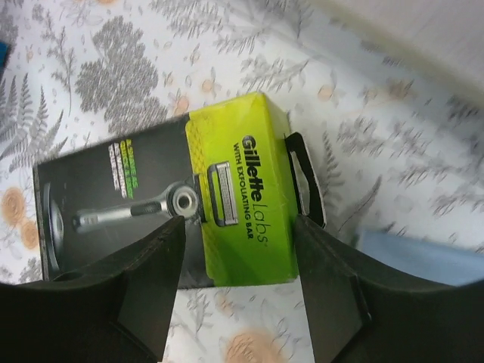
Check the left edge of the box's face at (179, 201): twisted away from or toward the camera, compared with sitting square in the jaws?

Away

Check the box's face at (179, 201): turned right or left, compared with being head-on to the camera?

Left

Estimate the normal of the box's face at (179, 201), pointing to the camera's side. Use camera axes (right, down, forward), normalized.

x=-0.41, y=-0.01, z=-0.91

